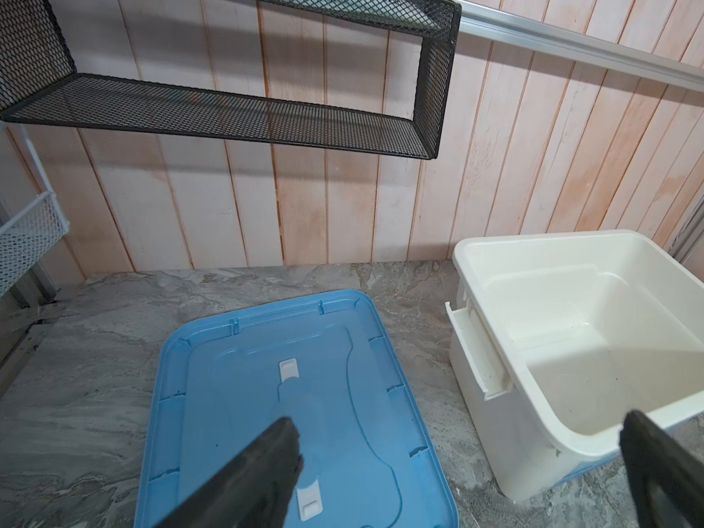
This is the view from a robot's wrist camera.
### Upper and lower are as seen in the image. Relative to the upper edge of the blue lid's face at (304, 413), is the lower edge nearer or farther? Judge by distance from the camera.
Nearer

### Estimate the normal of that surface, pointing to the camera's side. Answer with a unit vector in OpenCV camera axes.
(0.04, -0.77, -0.64)

